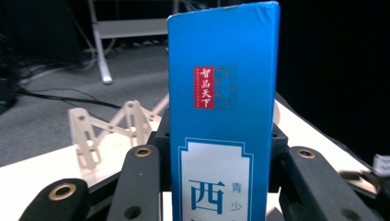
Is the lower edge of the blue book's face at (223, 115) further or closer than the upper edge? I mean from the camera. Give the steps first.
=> Normal (right, down, forward): [-0.24, 0.18, -0.95]
Result: further
